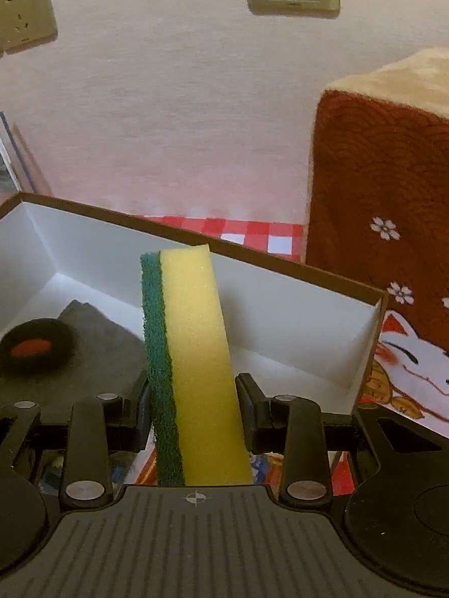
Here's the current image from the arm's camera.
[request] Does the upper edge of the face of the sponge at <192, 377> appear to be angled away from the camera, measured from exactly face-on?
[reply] Yep
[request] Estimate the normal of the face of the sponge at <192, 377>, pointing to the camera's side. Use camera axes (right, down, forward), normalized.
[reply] (-0.01, -0.52, -0.86)
